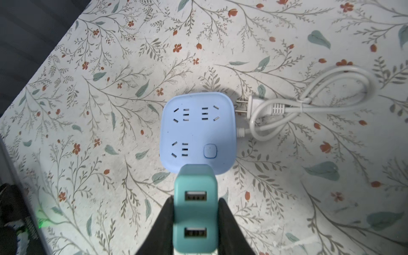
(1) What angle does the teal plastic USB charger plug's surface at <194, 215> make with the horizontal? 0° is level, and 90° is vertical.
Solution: 14°
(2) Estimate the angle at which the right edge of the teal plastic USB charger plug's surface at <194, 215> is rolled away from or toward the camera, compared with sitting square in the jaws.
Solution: toward by 2°
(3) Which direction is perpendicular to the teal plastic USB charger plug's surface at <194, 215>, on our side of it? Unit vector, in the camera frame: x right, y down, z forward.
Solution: [0.02, -0.10, -0.99]
